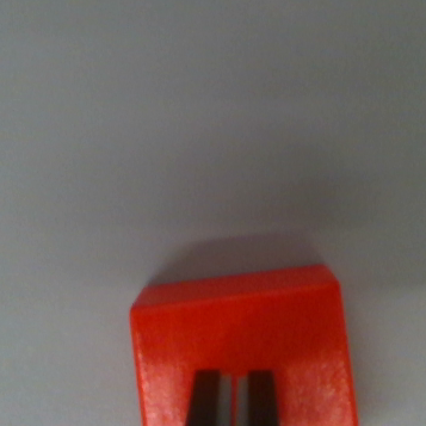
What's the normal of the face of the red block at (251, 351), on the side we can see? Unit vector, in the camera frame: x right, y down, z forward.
(-0.02, 0.07, -1.00)
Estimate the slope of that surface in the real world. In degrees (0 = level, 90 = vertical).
4 deg
